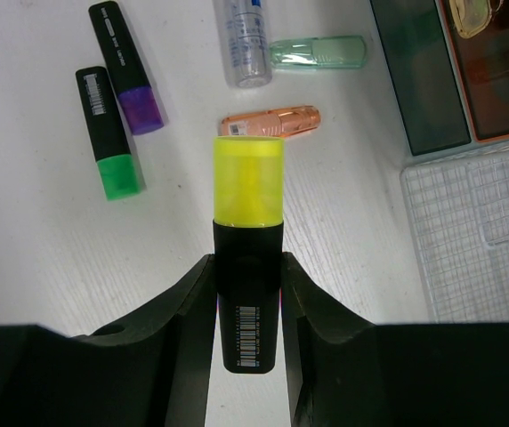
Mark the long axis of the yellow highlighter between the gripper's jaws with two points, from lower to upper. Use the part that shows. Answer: (250, 373) and (247, 136)
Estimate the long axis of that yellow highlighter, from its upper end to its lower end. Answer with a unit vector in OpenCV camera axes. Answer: x=0.00, y=0.95, z=0.32
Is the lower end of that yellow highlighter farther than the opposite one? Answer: yes
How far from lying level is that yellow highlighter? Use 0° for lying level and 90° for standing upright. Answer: 17 deg
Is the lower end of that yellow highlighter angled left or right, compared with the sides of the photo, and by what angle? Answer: right by 1 deg
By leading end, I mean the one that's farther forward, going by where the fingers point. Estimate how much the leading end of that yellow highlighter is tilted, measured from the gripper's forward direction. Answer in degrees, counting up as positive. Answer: 59
